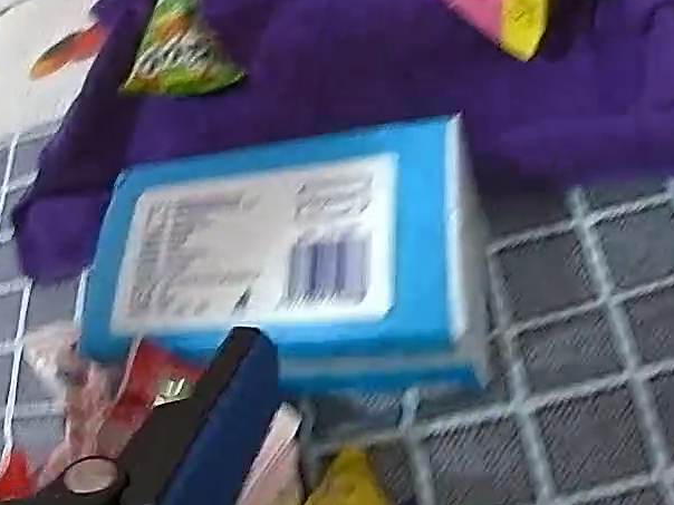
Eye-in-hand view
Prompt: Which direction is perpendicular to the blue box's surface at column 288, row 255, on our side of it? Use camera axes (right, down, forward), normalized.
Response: (-0.34, -0.45, -0.82)

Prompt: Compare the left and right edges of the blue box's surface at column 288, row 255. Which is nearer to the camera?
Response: the right edge

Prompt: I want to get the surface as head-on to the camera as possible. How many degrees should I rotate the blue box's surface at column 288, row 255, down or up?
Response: turn it down by 29°

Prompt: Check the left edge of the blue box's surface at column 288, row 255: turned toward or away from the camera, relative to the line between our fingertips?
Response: away from the camera

